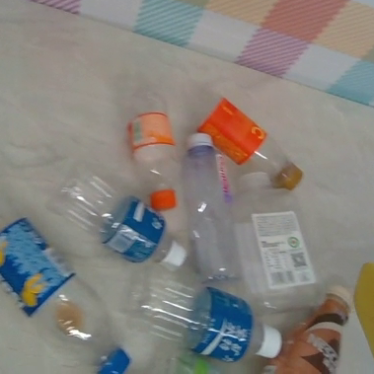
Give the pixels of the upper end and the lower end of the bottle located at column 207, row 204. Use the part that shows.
column 195, row 133 and column 220, row 280

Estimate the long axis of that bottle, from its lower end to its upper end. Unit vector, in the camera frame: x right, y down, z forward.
(-0.15, -0.96, 0.25)

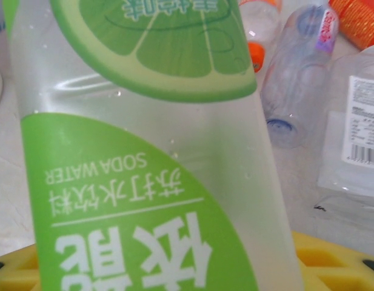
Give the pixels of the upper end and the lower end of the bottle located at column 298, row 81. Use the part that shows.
column 317, row 1 and column 282, row 147

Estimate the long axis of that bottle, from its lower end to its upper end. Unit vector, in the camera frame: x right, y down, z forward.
(0.34, -0.88, 0.32)

